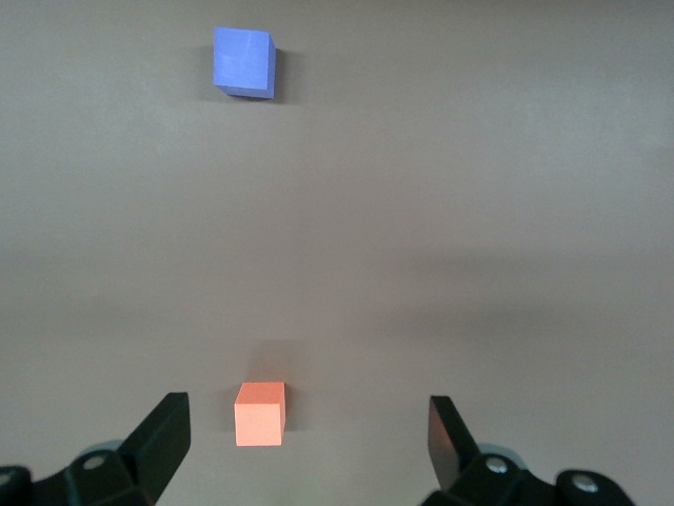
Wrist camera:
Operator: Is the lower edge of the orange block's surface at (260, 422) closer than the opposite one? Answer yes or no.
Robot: No.
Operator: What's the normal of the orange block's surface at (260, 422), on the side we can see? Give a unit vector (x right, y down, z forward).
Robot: x=0.03, y=0.18, z=-0.98
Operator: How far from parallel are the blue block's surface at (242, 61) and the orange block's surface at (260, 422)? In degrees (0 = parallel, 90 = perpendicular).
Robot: 5°.
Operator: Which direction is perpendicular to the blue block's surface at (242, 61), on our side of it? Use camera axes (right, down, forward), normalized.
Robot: x=0.05, y=0.26, z=-0.96
